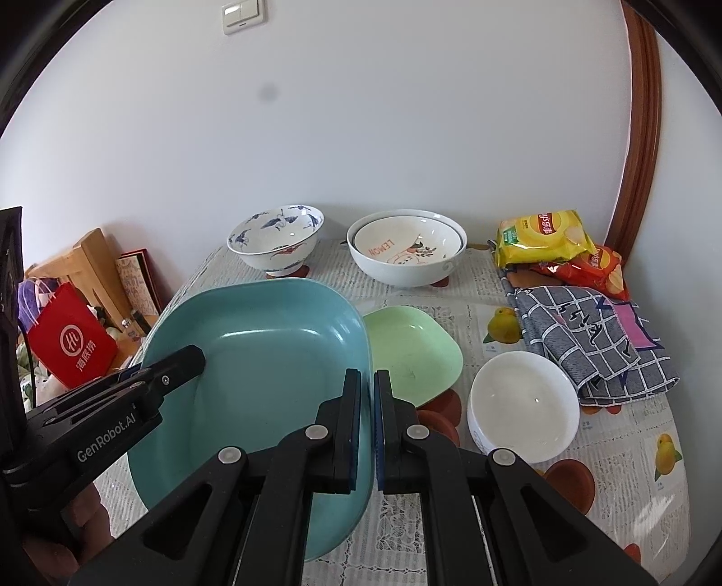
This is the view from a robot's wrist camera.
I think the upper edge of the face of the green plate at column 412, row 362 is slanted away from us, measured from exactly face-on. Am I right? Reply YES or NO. YES
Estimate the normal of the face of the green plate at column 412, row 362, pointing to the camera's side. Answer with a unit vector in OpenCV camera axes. [-0.10, -0.75, -0.65]
